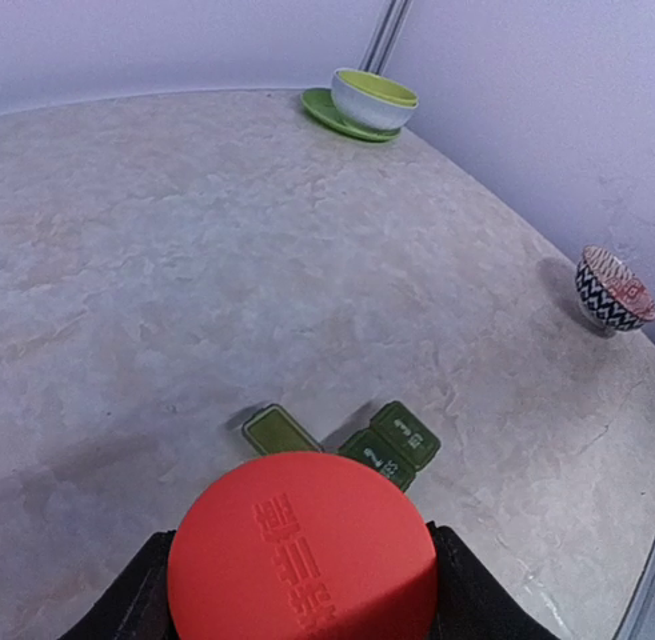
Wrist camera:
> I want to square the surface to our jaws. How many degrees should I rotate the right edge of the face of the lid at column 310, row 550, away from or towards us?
Turn it towards us by 1°
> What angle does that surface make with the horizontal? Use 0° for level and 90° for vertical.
17°
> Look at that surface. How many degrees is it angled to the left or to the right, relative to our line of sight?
Right by 2°
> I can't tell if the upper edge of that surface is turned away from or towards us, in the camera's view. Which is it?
Away
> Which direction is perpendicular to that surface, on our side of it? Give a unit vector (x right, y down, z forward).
(0.05, -0.63, -0.78)
